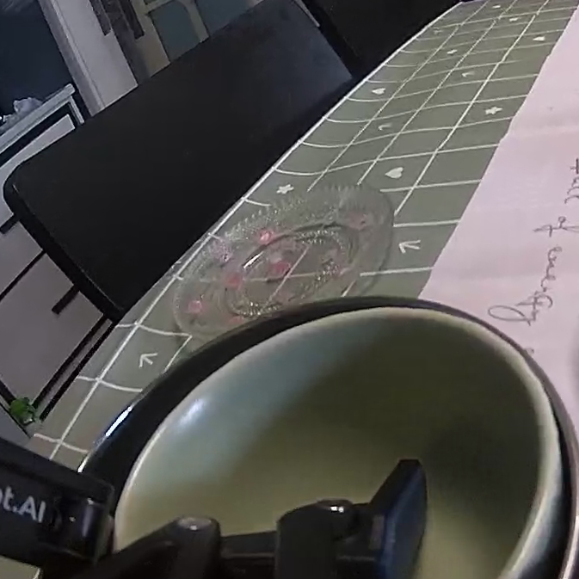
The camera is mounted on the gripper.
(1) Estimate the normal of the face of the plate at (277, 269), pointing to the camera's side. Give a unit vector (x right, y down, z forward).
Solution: [-0.41, -0.75, -0.51]
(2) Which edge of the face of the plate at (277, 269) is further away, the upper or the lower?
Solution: the upper edge
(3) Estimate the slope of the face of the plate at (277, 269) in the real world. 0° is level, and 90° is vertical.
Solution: 2 degrees
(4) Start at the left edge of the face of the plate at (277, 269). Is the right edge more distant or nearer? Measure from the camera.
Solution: nearer
